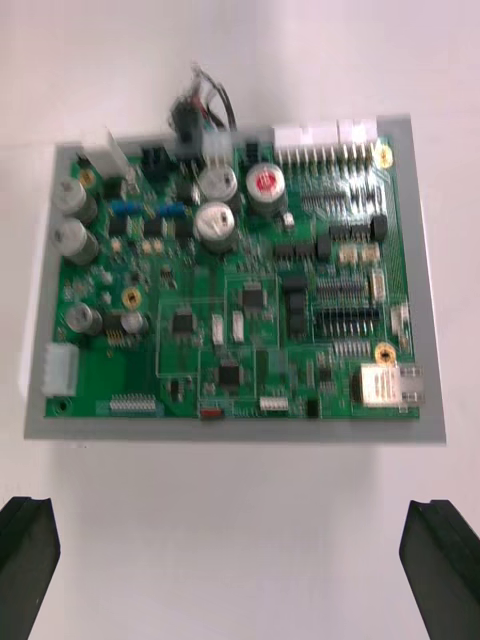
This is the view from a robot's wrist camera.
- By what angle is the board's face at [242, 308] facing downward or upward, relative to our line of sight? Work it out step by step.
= Normal (right, down, forward): x=-0.12, y=-0.20, z=-0.97
Result: up by 14°
